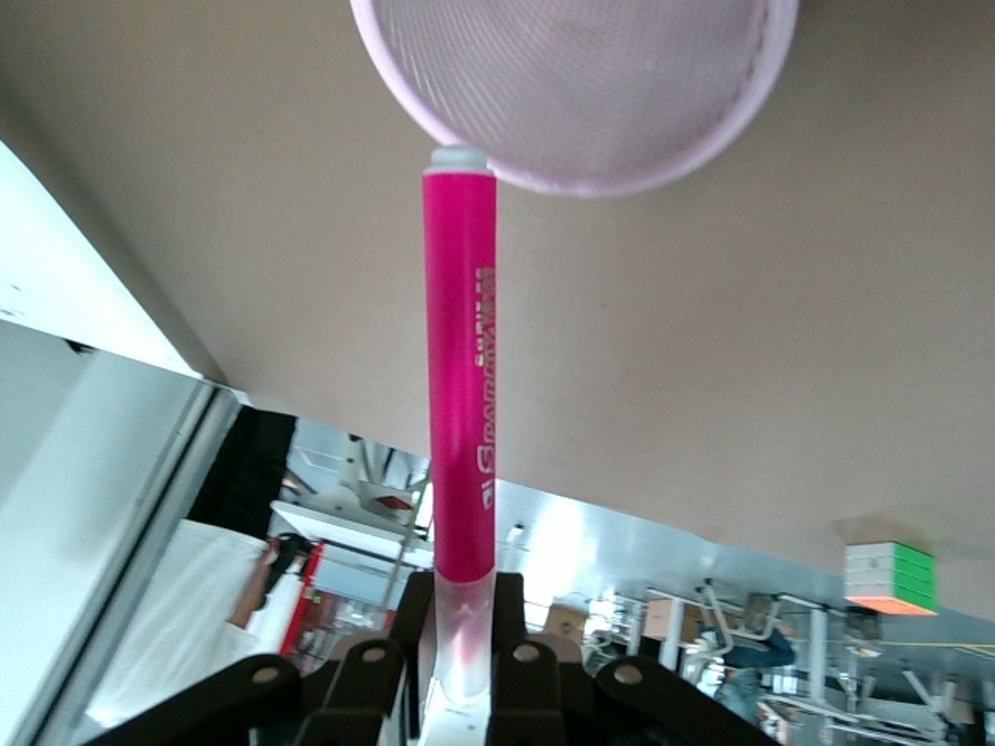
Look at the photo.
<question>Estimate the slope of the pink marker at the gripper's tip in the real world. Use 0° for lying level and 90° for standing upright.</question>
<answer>46 degrees</answer>
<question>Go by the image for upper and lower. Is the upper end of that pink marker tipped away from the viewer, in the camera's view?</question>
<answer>nope</answer>
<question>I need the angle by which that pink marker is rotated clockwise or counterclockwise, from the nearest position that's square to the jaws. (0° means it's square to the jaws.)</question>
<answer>CW by 2 degrees</answer>
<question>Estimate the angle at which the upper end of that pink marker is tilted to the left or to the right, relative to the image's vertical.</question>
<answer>0 degrees</answer>
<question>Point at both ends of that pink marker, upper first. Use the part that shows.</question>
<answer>x=462, y=146 and x=465, y=704</answer>
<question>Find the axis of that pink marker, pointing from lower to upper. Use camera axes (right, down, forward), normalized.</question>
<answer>[0.01, -0.96, -0.29]</answer>
